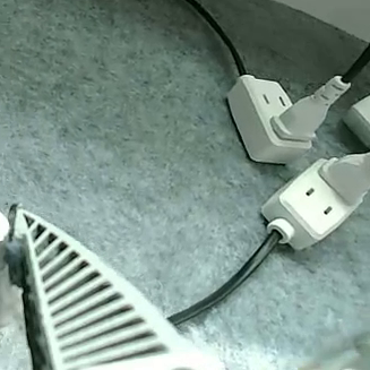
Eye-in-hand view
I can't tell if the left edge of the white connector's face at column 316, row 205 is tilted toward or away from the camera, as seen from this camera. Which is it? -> Toward the camera.
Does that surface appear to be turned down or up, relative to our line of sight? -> Up.
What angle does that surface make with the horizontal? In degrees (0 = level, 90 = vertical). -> 10 degrees.
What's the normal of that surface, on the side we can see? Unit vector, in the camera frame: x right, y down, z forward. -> x=0.42, y=-0.41, z=-0.81
